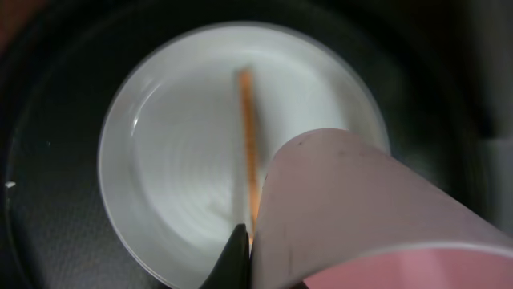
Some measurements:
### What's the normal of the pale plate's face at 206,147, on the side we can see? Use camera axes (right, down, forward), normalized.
x=-0.01, y=0.17, z=-0.99

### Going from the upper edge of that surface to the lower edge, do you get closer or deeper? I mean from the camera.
deeper

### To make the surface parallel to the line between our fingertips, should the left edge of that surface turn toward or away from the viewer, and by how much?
0 deg

